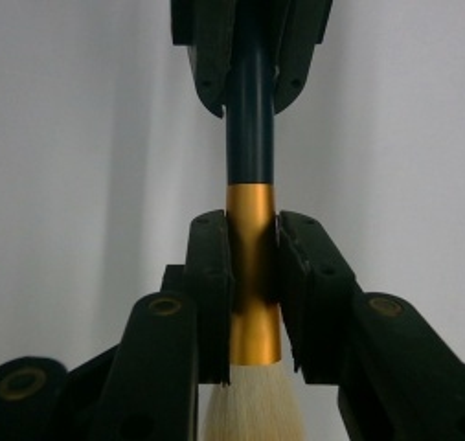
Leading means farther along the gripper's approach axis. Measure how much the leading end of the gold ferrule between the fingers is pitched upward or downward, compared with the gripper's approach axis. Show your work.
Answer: Ends: upper (x=251, y=184); lower (x=255, y=364)
Axis, lower to upper (right, down, forward): (-0.02, -1.00, -0.03)
Fingers: (-0.04, -0.31, 0.95)
Result: 73 degrees up
